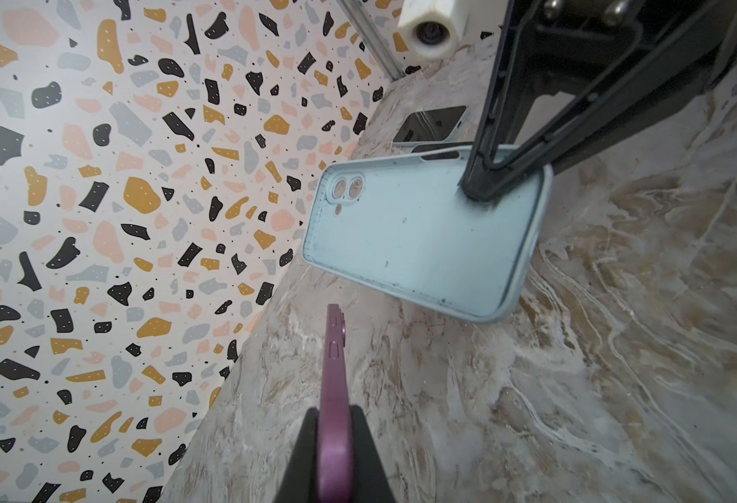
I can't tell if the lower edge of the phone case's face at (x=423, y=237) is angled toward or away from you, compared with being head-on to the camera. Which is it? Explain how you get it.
Normal (right, down, forward): [-0.59, -0.30, -0.75]
Result: toward

